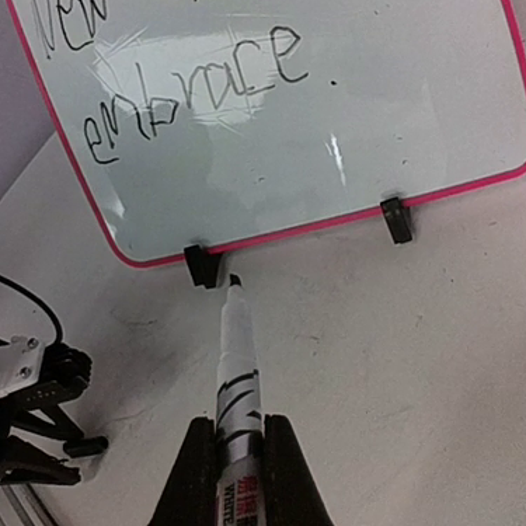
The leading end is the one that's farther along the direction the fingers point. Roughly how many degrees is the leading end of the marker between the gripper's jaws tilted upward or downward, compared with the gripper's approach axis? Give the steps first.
Ends: upper x=237, y=275; lower x=241, y=525
Axis, lower to upper (right, down, forward): (-0.05, -0.49, 0.87)
Fingers: (-0.04, -0.57, 0.82)
Result: Down by 5 deg.

